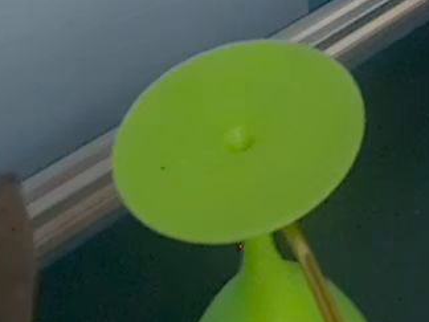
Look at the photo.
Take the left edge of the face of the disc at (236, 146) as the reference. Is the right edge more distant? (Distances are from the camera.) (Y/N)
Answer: N
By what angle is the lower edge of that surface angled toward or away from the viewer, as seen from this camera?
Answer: 47 degrees toward the viewer
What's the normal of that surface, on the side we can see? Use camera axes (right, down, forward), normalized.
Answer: [-0.15, -0.72, -0.68]
